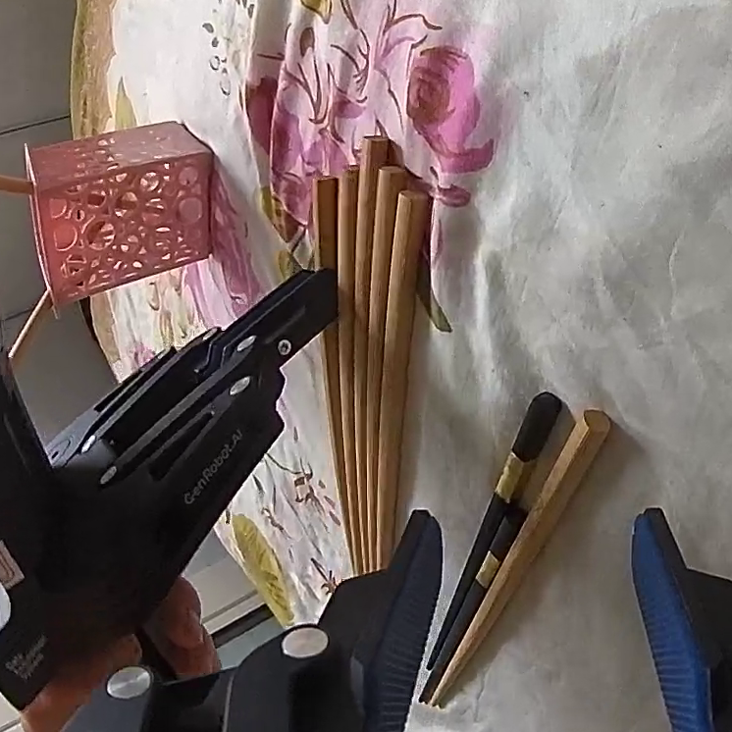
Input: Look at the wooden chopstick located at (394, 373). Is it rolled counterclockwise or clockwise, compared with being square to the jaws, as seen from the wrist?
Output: clockwise
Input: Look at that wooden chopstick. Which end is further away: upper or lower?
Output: lower
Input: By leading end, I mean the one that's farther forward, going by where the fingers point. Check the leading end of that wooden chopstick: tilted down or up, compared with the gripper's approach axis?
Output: down
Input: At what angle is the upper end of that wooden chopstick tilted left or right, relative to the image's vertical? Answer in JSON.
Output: {"direction": "right", "degrees": 5}
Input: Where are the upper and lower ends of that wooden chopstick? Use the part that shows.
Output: (414, 191) and (383, 556)
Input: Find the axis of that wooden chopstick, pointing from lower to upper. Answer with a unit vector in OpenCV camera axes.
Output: x=0.04, y=-0.81, z=-0.58
